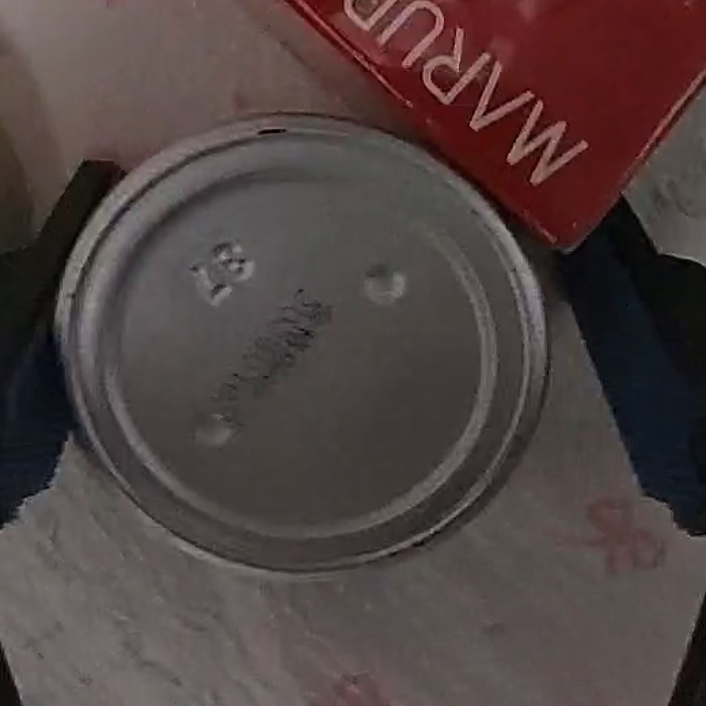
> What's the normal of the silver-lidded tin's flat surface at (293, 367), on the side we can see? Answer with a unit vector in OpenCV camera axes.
x=0.10, y=0.21, z=-0.97
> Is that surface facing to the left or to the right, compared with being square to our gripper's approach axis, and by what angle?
Right by 5 degrees
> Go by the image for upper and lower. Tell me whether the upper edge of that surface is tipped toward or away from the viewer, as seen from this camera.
Toward
